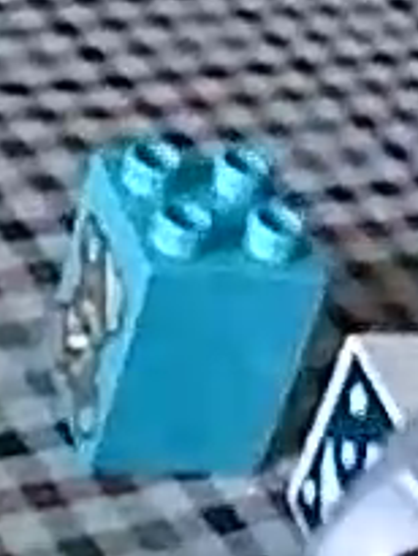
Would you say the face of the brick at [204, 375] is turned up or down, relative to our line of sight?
Down

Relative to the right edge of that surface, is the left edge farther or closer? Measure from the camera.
Closer

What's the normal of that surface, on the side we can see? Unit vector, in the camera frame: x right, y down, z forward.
x=0.30, y=0.55, z=-0.78

